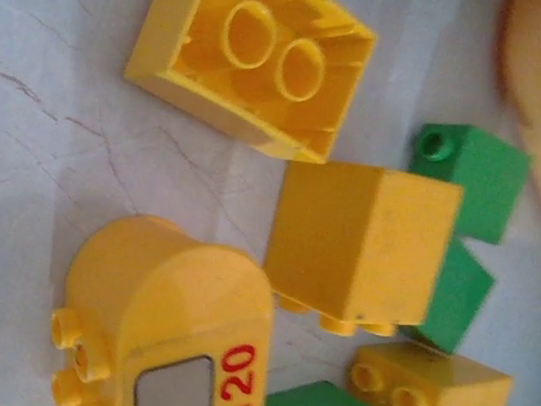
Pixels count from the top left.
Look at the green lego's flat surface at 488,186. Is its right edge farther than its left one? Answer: yes
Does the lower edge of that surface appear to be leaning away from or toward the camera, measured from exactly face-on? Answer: away
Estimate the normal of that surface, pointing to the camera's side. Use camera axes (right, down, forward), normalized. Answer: (0.64, 0.17, -0.75)
